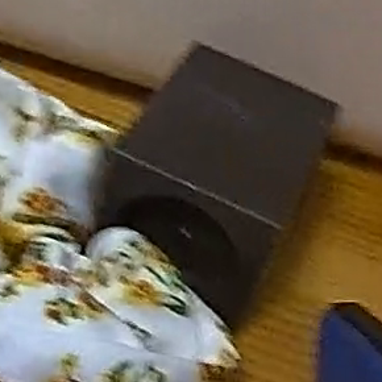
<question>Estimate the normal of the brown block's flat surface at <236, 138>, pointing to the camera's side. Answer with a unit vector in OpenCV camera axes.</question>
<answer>[0.23, -0.69, -0.69]</answer>
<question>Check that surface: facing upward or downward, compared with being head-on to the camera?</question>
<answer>Up</answer>
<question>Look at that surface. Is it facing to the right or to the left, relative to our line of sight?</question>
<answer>Right</answer>
